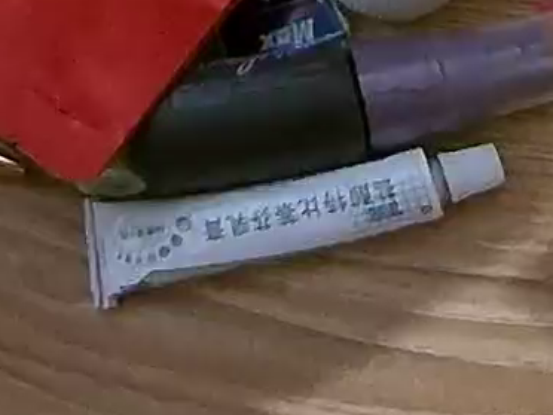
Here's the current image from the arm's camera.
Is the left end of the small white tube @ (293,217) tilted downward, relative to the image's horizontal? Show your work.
Ends: left (82,252); right (501,162)
Result: yes
